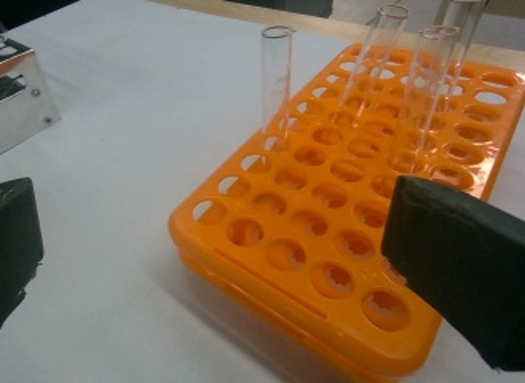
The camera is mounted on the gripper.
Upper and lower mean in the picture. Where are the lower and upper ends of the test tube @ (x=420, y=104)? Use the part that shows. (x=405, y=173) and (x=439, y=26)
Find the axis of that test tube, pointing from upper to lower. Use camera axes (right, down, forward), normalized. x=0.11, y=0.69, z=0.72
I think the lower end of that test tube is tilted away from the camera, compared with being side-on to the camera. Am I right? Yes.
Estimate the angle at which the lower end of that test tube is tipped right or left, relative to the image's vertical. 13° left.
